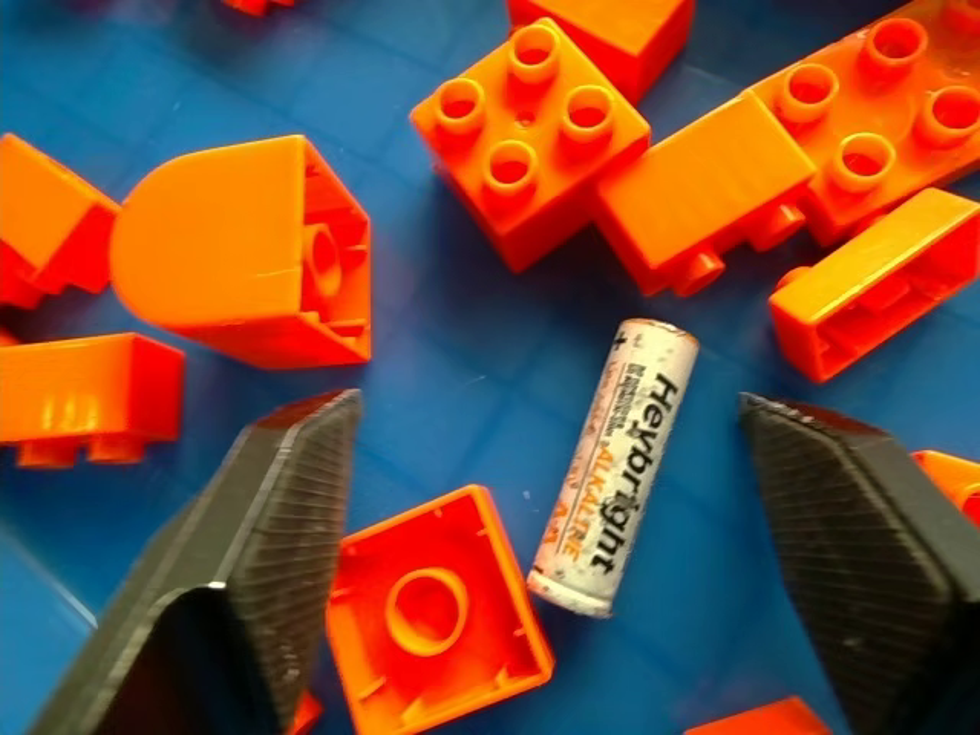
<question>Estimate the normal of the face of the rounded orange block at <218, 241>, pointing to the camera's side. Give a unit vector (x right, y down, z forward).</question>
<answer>x=-0.13, y=-0.20, z=-0.97</answer>
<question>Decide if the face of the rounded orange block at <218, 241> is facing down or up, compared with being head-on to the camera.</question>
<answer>up</answer>
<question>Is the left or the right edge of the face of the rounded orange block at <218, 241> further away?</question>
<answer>left</answer>
